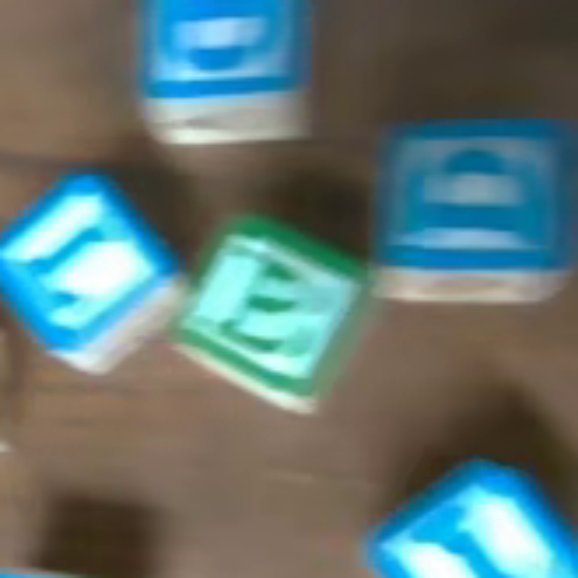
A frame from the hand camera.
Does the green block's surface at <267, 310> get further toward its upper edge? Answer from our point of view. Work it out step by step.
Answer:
Normal (right, down, forward): [-0.07, -0.19, -0.98]
Result: Yes
